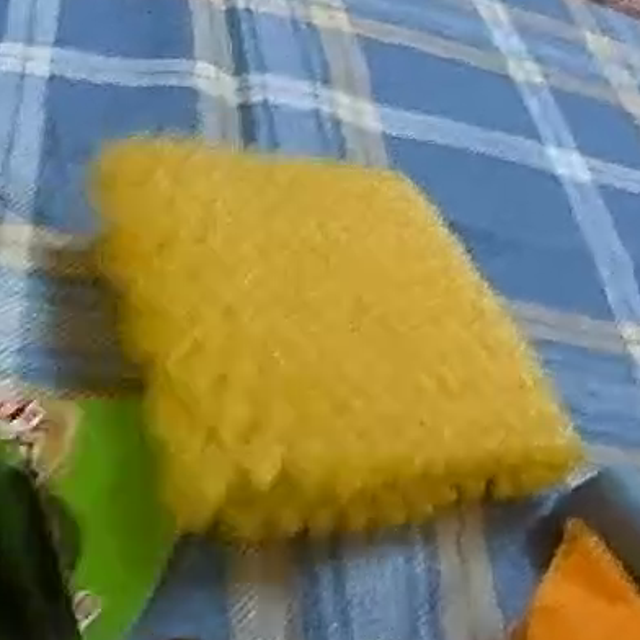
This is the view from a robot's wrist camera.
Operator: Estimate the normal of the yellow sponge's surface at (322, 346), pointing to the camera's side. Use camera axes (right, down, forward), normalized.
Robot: (0.37, -0.66, -0.66)
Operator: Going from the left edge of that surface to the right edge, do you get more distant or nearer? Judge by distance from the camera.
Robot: More distant
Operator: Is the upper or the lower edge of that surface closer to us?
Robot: Lower
